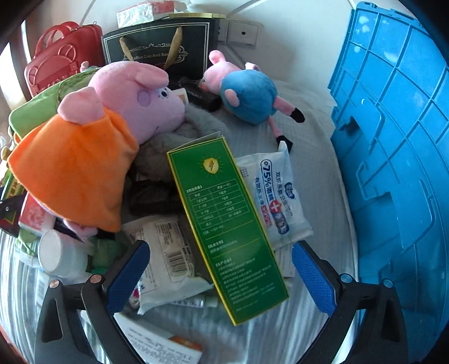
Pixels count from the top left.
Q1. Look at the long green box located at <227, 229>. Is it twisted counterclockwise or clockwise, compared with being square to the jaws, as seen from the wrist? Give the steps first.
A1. Ends: upper <192, 141>; lower <262, 315>
Axis, lower to upper (right, down, forward): (-0.37, -0.90, 0.24)
Fingers: (-0.02, -0.20, 0.98)
Result: Counterclockwise.

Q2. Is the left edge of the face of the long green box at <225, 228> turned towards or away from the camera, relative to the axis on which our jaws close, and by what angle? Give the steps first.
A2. Normal (right, down, forward): (0.17, -0.33, -0.93)
Line between the fingertips: (1.00, 0.00, 0.02)
Result: Towards the camera by 9°.

